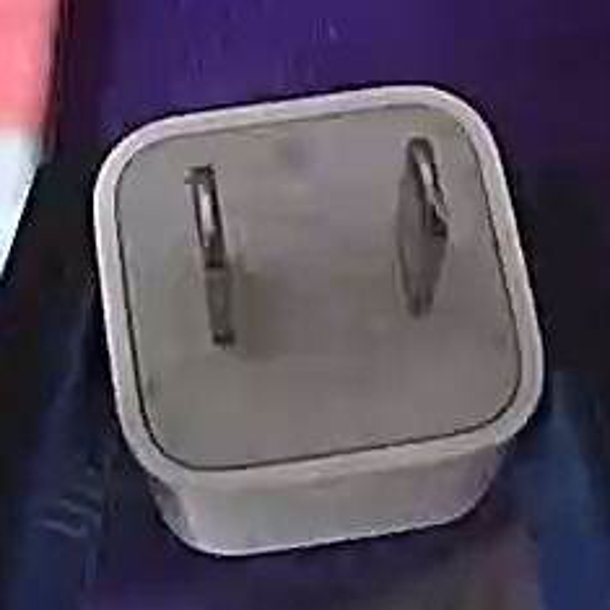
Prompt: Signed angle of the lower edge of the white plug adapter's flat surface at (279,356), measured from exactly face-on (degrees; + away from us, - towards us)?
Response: -21

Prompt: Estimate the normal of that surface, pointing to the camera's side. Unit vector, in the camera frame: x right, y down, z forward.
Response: x=0.03, y=-0.38, z=-0.92

